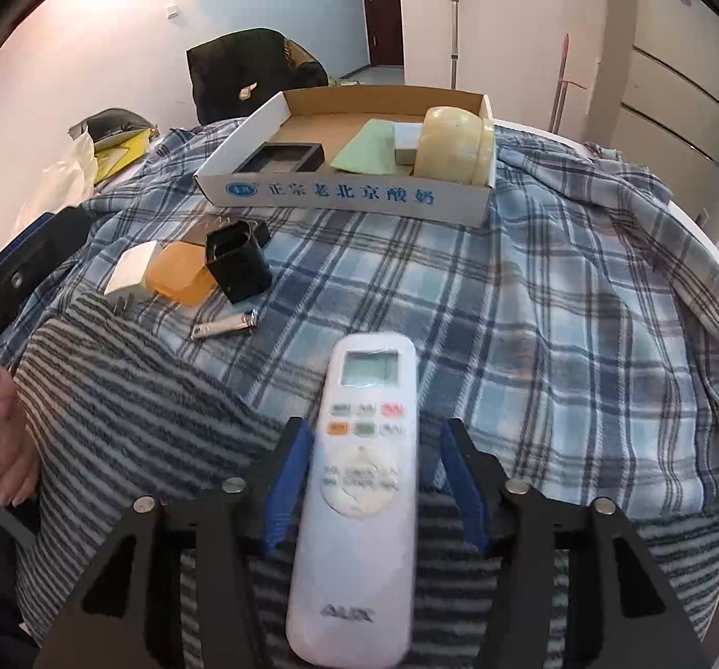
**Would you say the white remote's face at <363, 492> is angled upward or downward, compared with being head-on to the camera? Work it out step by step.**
Normal (right, down, forward): x=-0.13, y=-0.73, z=-0.67
Result: Up.

